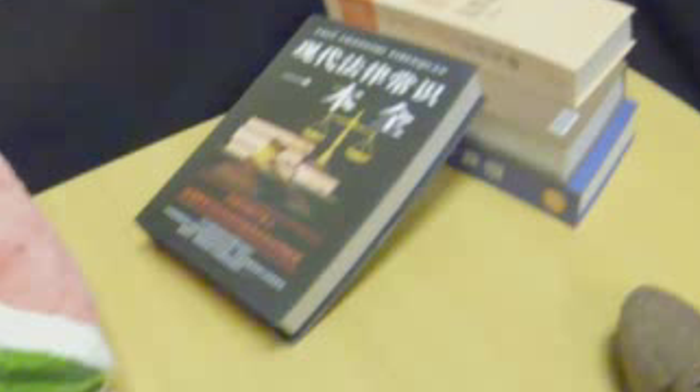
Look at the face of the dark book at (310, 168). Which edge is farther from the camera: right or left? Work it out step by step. Normal (right, down, forward): x=-0.26, y=-0.49, z=-0.83
Result: The left edge
